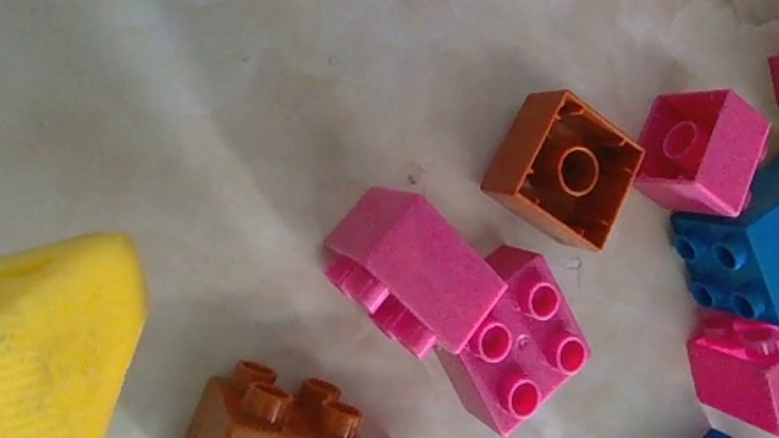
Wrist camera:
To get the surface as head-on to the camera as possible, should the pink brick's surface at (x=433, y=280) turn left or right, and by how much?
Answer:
Turn it 22° left
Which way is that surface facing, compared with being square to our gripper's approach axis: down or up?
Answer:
Up
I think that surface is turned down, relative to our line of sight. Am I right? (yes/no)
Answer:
Yes
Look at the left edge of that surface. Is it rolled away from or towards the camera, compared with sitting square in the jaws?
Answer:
Towards
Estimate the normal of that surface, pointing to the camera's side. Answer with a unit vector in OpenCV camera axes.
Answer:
(0.30, 0.11, -0.95)
